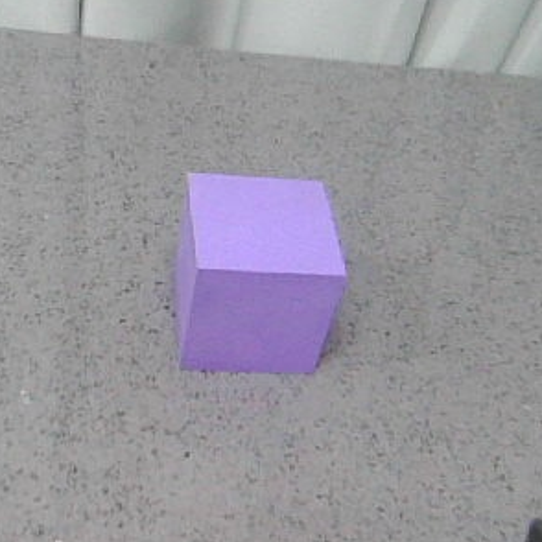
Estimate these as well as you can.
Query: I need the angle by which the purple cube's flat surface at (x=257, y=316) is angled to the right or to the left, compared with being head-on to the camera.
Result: Right by 9 degrees
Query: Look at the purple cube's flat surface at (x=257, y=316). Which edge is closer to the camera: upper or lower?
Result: Upper
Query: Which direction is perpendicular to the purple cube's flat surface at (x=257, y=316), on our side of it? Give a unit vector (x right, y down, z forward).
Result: [0.12, 0.67, -0.73]
